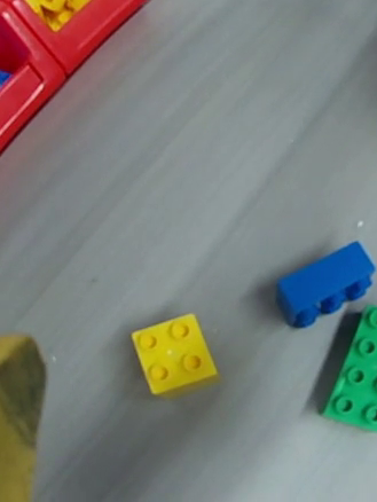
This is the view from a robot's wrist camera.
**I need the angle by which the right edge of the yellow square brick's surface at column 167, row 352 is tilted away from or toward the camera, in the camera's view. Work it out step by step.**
Normal (right, down, forward): [-0.15, -0.33, -0.93]
Result: toward by 11 deg

